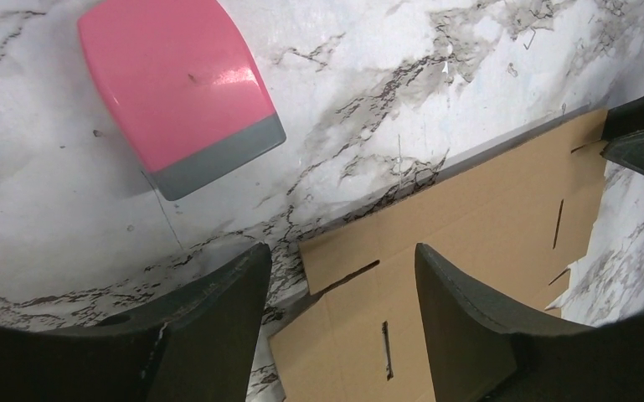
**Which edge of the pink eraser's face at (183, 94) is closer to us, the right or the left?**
left

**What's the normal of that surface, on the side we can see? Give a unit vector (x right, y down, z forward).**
(0.49, 0.23, -0.84)

